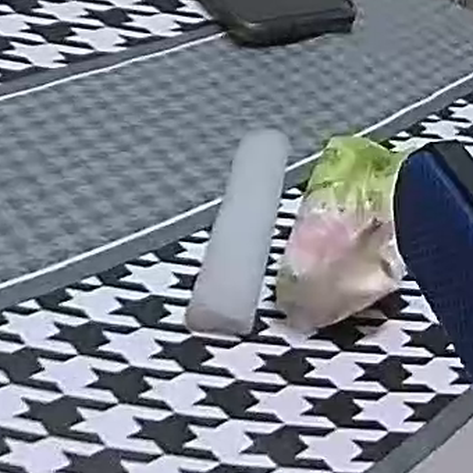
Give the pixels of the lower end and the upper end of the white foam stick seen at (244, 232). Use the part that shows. (215, 334) and (269, 128)
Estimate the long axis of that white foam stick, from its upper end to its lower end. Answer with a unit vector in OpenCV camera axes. (-0.17, 0.67, -0.73)
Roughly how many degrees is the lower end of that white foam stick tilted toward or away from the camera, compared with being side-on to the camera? 48 deg toward
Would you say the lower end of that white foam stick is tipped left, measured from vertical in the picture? yep
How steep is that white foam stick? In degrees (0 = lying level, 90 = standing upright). 1 deg
